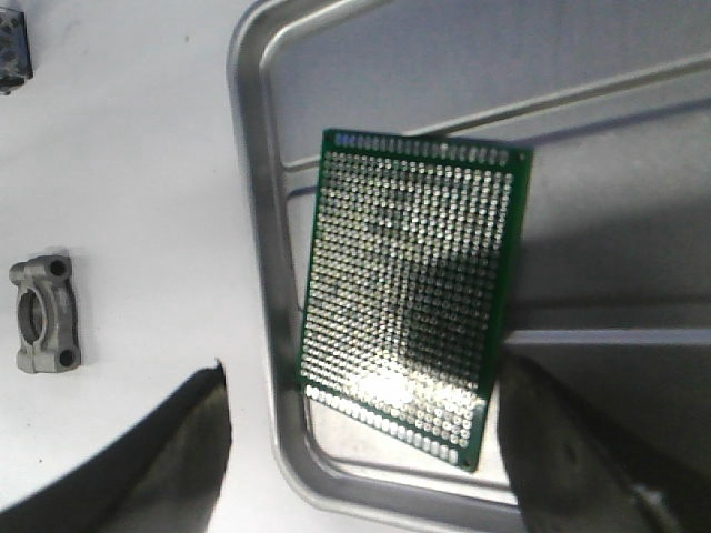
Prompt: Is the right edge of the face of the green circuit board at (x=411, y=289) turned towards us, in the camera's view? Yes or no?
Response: Yes.

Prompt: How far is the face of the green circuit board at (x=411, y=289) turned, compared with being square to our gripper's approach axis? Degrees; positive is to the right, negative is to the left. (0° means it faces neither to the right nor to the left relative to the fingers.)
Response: -36

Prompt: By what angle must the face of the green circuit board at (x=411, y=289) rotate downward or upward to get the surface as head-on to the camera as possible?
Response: Turn it 8 degrees up.

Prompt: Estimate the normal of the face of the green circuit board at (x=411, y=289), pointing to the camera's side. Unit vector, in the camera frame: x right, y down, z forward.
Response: [-0.58, 0.09, -0.81]

